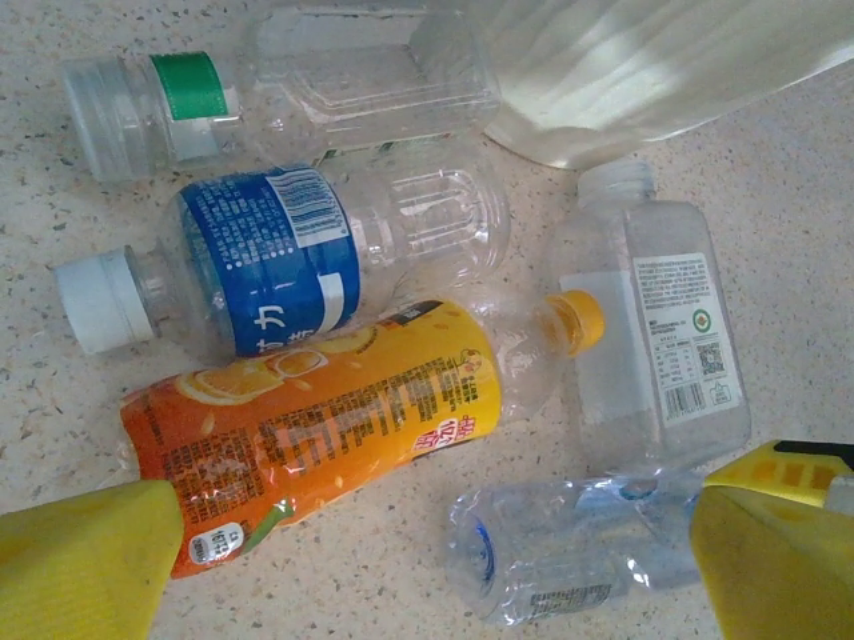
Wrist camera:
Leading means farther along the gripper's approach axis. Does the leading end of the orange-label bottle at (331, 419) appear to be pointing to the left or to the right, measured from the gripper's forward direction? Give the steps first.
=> Ends: right (491, 349); left (146, 499)
Axis, left to right (right, down, forward): (0.81, -0.30, 0.50)
Fingers: (0.02, -0.46, 0.89)
Result: right
